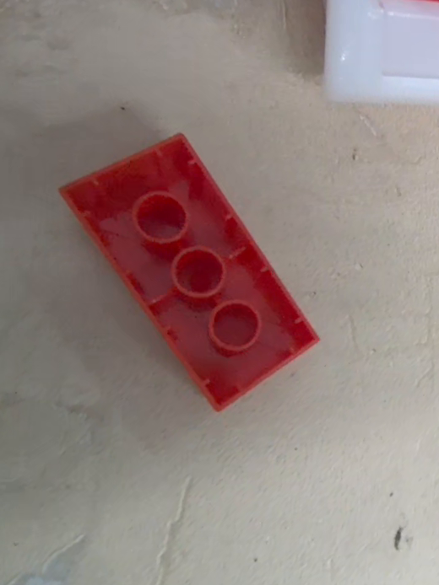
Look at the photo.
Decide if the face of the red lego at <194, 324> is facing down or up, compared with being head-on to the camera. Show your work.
Normal (right, down, forward): x=-0.02, y=-0.21, z=-0.98
Result: Up
